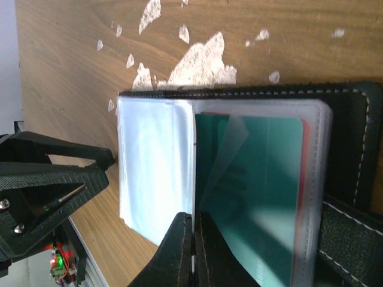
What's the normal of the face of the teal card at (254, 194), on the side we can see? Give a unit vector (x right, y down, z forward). [-0.71, 0.12, -0.70]
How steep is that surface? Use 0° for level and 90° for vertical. 1°.
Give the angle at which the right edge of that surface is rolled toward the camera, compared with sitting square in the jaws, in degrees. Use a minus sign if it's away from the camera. 44
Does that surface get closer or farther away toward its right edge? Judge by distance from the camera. Closer.
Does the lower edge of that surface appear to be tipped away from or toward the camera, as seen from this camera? Away.
